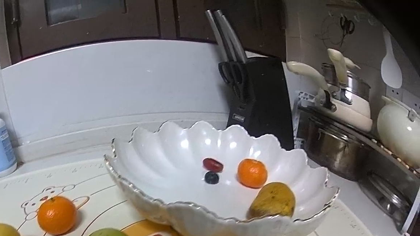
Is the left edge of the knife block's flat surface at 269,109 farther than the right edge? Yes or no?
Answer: no
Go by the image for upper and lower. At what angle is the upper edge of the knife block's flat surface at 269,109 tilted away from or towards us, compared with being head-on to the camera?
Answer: 15 deg towards
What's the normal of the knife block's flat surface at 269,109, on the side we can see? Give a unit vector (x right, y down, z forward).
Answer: x=0.42, y=0.20, z=-0.88
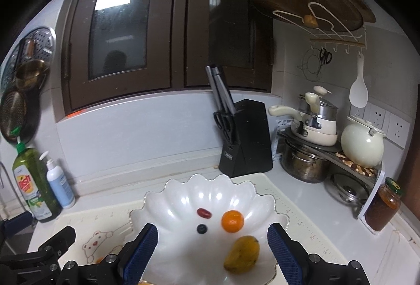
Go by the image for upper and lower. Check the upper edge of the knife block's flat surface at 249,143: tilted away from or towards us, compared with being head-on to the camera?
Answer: towards
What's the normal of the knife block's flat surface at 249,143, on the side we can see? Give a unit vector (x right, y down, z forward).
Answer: x=0.39, y=0.32, z=-0.86
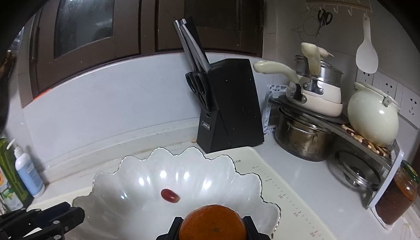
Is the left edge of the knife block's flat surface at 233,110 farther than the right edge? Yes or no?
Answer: no
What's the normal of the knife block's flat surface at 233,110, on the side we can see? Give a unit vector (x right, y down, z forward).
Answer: x=0.42, y=0.32, z=-0.85
